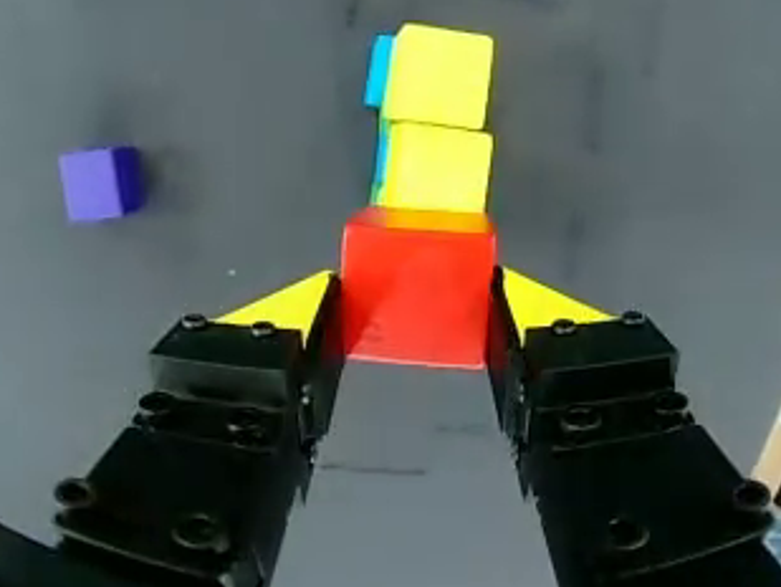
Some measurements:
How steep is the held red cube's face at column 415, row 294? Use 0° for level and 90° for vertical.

9 deg

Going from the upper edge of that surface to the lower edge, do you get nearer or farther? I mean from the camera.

farther

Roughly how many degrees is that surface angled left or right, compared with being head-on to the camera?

left by 1 deg

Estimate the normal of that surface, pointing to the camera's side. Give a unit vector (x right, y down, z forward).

x=-0.06, y=0.24, z=-0.97

